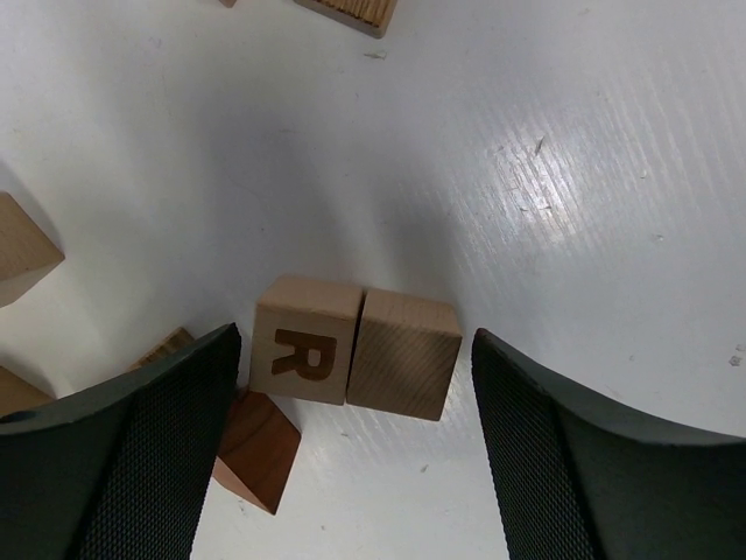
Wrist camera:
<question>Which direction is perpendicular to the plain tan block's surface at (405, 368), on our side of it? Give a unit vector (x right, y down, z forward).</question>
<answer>[-0.04, 0.26, -0.96]</answer>
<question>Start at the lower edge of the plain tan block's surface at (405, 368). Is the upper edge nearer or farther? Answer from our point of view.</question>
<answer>Nearer.</answer>
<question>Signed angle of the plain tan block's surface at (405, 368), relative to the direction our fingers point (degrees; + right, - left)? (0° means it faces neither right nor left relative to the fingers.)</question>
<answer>-2</answer>
